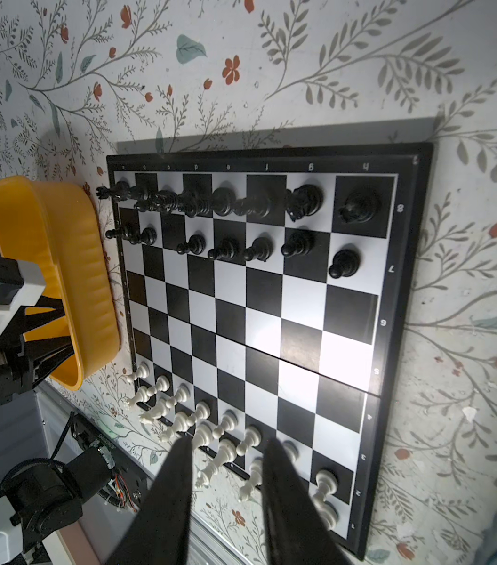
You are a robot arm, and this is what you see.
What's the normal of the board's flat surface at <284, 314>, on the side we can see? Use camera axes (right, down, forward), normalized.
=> [-0.56, 0.28, -0.78]
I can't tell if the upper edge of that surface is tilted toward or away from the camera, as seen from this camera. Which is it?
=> toward the camera
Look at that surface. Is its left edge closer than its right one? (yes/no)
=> no
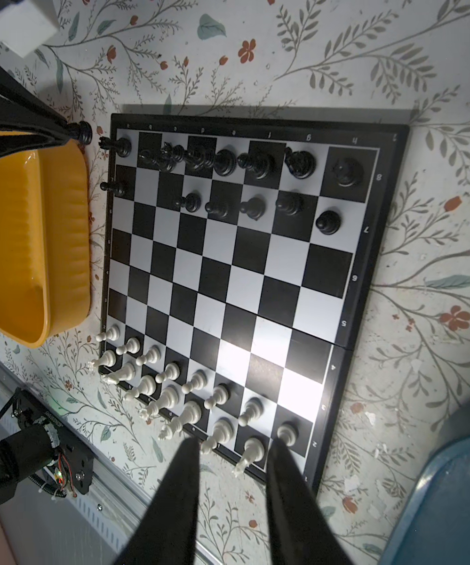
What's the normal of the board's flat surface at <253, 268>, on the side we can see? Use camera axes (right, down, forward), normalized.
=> [-0.53, 0.15, -0.84]
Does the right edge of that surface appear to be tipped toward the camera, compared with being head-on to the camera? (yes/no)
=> yes
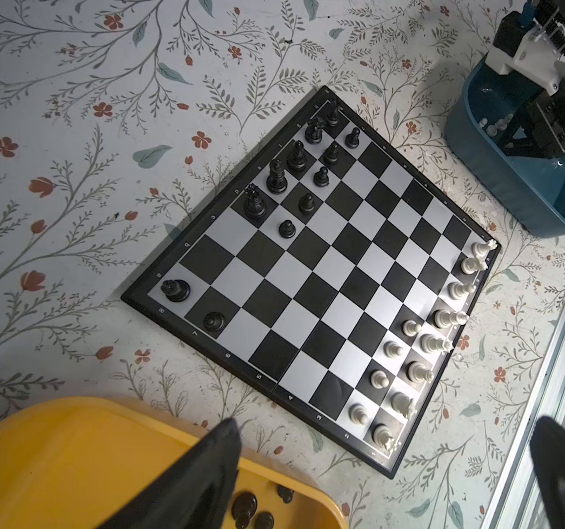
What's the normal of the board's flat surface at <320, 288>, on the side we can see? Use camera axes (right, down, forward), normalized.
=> [0.03, -0.19, -0.98]
